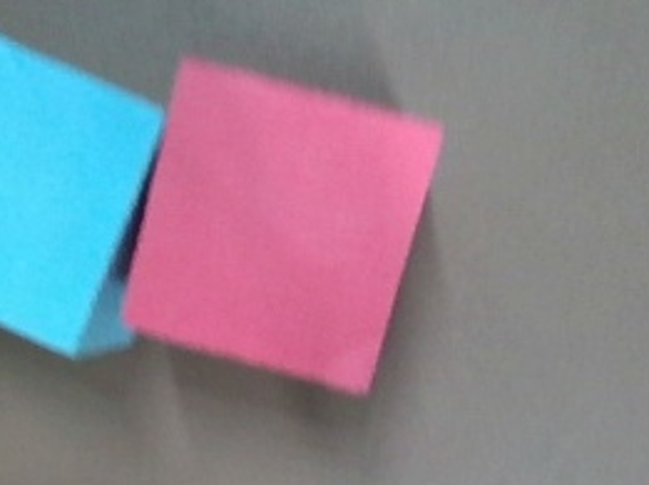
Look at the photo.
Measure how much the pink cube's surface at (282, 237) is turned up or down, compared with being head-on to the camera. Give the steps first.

Normal (right, down, forward): (-0.02, -0.03, -1.00)
Result: 2 deg up

